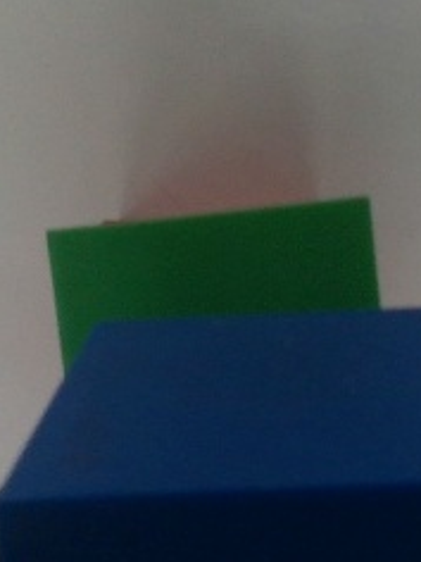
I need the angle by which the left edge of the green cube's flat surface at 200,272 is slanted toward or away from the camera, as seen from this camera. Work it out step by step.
Normal (right, down, forward): (-0.03, 0.05, -1.00)
Result: 2° away from the camera.

